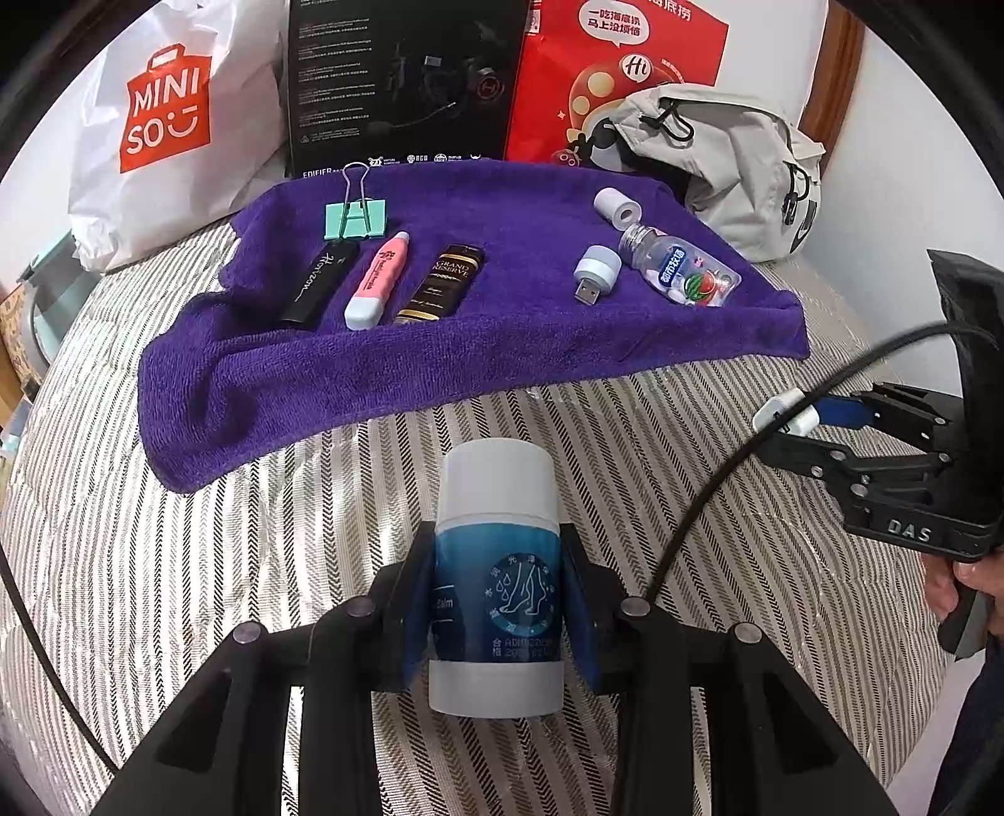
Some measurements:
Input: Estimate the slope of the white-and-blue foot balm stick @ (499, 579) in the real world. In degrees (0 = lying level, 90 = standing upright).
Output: 8 deg
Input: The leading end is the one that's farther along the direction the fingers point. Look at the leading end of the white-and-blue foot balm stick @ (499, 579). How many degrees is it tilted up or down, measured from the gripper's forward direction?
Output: up by 49 deg
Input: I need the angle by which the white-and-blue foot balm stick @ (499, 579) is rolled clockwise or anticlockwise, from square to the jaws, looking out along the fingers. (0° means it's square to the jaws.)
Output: anticlockwise by 4 deg
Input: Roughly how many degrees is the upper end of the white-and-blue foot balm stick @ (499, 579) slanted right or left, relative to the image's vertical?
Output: left by 3 deg
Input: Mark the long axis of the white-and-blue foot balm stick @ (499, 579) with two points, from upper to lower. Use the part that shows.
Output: (492, 439) and (506, 718)
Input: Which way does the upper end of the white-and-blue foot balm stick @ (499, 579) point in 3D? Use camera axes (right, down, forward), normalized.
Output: [-0.05, -0.87, 0.49]
